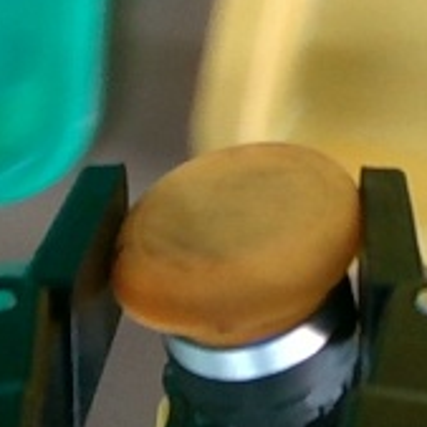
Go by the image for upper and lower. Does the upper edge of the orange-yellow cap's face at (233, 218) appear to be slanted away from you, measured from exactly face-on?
yes
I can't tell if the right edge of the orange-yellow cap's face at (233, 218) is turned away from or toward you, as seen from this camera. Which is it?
toward me
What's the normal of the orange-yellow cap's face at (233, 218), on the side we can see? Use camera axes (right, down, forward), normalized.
[-0.16, -0.77, -0.61]
